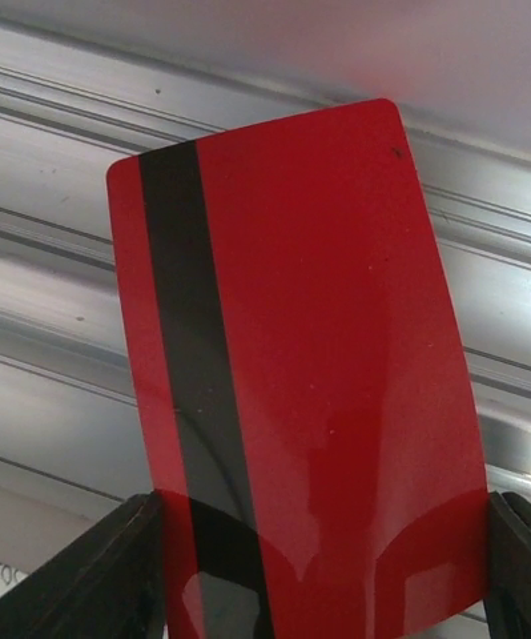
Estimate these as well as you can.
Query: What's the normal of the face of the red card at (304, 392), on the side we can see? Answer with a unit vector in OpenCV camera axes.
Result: x=-0.13, y=-0.19, z=-0.97
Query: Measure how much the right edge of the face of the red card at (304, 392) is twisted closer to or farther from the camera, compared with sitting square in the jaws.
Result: 0°.
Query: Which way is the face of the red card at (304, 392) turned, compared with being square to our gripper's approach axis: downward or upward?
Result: Up.
